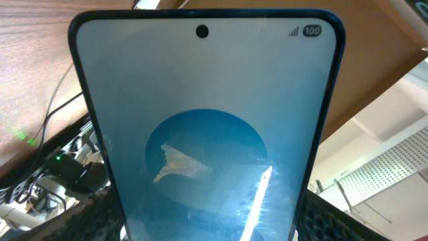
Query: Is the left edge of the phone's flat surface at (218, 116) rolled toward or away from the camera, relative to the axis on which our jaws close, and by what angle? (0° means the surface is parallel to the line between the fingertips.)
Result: 2° away
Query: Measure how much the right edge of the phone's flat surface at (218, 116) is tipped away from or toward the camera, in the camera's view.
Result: 1° toward
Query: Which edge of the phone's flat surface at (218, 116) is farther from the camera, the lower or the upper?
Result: lower
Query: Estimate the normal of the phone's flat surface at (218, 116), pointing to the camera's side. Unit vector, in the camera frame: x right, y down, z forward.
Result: (-0.04, 0.44, -0.90)
